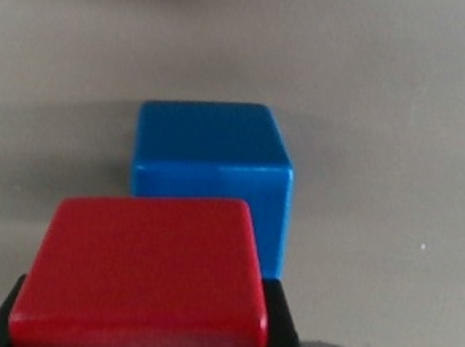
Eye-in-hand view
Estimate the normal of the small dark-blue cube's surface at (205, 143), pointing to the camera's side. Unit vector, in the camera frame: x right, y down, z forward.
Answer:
x=0.09, y=-0.87, z=-0.48
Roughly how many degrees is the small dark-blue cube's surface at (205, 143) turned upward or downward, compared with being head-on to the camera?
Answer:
Up by 64 deg
